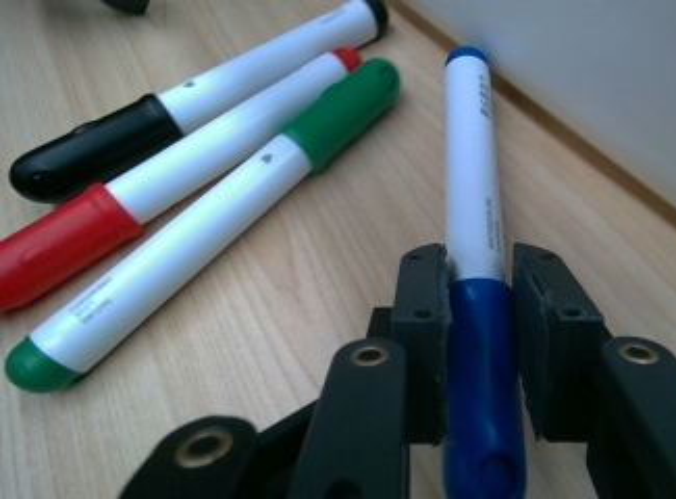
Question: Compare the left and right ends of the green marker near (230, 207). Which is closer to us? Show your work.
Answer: Ends: right (393, 66); left (20, 388)
Axis, left to right (right, down, forward): [0.67, -0.71, 0.23]
Result: left

